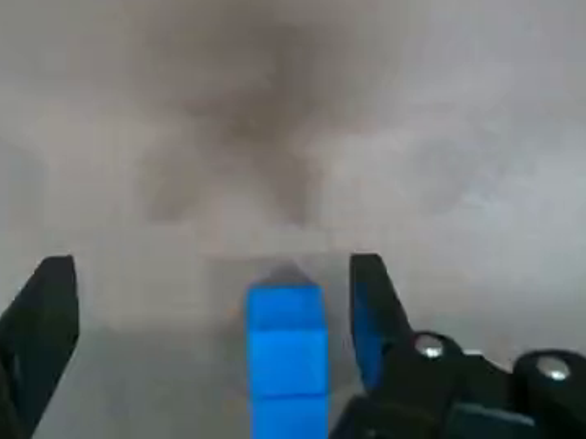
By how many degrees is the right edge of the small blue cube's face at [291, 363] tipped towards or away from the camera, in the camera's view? away by 3 degrees
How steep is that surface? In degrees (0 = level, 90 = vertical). 9 degrees
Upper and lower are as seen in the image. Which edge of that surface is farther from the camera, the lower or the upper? lower
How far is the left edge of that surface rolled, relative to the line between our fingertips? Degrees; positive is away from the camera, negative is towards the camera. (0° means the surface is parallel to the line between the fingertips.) 0
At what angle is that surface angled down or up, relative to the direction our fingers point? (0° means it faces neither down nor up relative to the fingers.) up by 3 degrees
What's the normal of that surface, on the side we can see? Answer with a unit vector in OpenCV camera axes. x=0.05, y=0.32, z=-0.95
